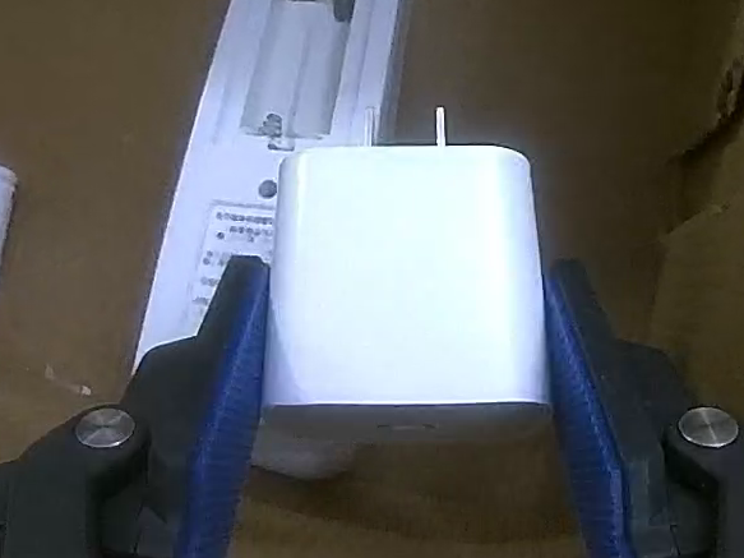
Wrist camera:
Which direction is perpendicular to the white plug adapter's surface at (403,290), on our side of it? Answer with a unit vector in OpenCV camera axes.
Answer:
[-0.07, -0.37, -0.93]
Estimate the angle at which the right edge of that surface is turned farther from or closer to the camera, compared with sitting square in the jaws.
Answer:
2° closer to the camera
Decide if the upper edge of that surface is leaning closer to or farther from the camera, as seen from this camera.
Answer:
farther from the camera
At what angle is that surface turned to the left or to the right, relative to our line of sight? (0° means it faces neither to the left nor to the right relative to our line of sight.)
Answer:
2° to the left
